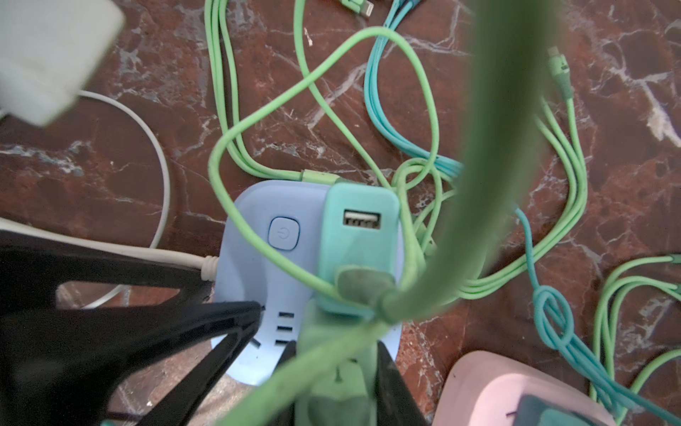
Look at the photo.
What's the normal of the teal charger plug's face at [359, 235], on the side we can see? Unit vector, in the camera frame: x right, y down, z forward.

x=0.01, y=-0.12, z=-0.99

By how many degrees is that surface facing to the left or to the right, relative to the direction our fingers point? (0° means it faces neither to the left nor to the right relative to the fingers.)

left by 3°

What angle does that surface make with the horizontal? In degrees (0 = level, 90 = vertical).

9°

